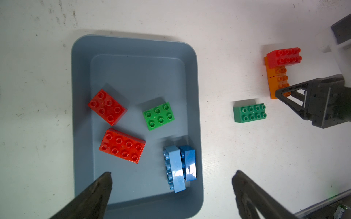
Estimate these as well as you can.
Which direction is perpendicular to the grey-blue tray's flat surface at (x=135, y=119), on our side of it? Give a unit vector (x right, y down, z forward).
[0.24, -0.03, -0.97]

